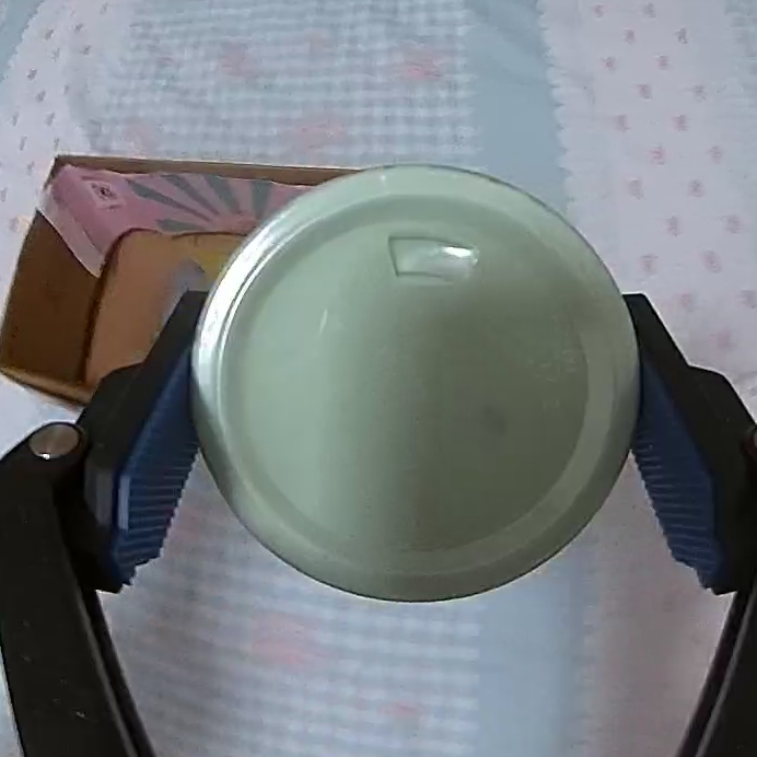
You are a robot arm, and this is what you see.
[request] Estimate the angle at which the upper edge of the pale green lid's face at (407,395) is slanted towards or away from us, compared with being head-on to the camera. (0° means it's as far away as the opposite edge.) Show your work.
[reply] Normal (right, down, forward): [-0.05, 0.06, -1.00]
Result: towards by 5°
